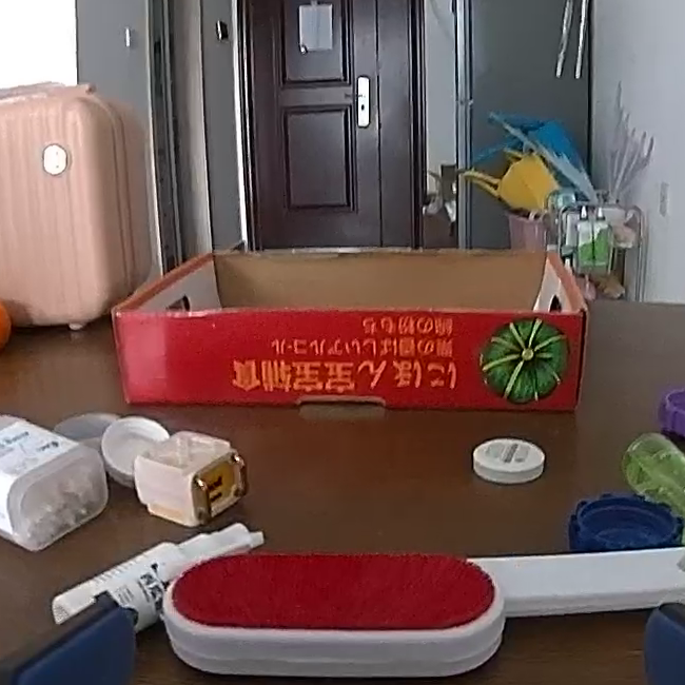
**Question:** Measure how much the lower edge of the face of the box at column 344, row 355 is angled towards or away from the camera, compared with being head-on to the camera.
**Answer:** away by 21 degrees

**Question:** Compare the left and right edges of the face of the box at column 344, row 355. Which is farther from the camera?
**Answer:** left

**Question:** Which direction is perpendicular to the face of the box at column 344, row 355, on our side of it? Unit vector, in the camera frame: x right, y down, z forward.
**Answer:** x=-0.15, y=0.34, z=-0.93

